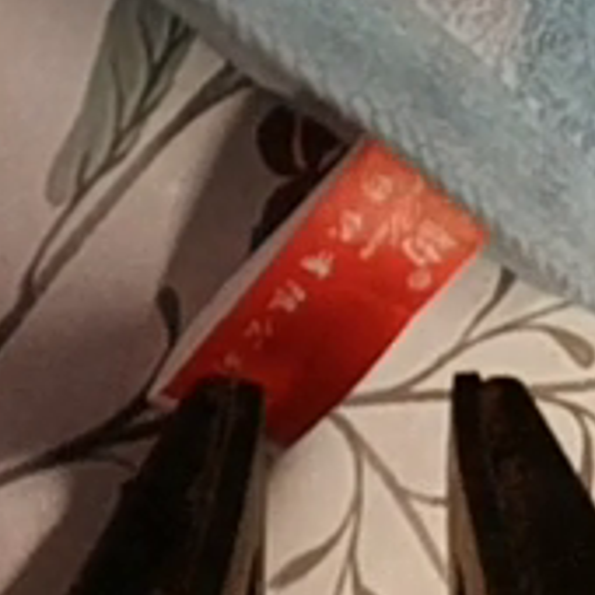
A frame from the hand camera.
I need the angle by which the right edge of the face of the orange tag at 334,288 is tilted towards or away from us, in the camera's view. 16° away
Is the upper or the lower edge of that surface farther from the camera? lower
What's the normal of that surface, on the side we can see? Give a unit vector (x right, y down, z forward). x=0.21, y=0.50, z=-0.84
